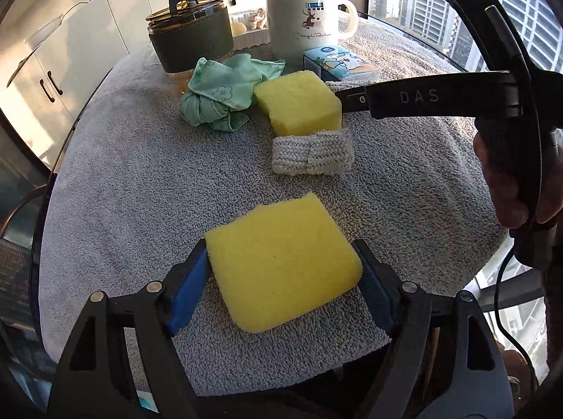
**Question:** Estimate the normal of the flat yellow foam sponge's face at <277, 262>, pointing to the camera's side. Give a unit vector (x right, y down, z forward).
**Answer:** (-0.08, -0.47, -0.88)

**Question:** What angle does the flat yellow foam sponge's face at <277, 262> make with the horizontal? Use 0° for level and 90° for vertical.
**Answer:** 2°

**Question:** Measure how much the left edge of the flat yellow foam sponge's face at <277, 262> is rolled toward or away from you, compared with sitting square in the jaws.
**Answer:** away by 6°

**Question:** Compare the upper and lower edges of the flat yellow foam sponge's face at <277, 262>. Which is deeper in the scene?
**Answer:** upper

